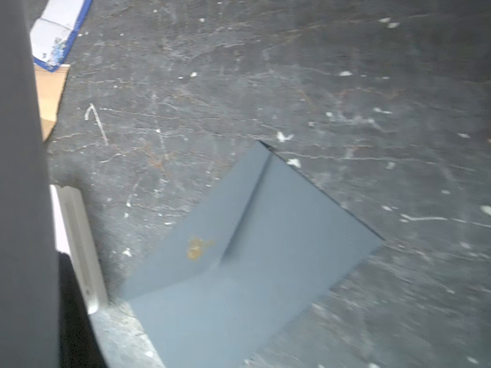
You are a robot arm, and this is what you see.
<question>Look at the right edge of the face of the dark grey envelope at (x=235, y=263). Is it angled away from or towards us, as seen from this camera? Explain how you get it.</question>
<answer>Normal (right, down, forward): (-0.23, -0.10, -0.97)
Result: Towards.</answer>
